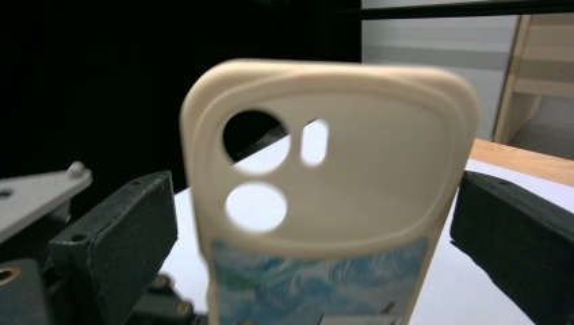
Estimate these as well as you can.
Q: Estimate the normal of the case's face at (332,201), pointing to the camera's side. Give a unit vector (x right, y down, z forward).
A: x=0.01, y=0.43, z=-0.90
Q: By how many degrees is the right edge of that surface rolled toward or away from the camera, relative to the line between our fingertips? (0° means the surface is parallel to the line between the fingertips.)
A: 0 degrees
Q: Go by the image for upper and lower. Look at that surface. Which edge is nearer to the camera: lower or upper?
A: the upper edge
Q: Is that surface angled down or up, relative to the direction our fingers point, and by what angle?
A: 8 degrees down
